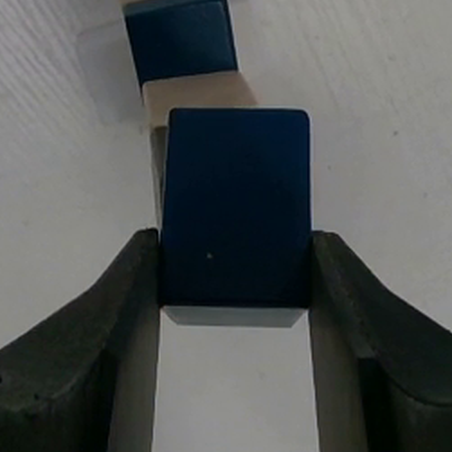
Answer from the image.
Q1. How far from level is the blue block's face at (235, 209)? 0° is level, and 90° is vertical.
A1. 45 deg.

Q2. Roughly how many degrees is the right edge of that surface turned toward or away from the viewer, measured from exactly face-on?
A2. 1 deg away.

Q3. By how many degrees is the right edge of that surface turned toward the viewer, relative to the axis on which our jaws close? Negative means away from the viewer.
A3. -2

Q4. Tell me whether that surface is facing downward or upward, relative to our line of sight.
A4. Up.

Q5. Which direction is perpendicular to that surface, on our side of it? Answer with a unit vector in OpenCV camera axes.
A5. (0.00, -0.21, -0.98)

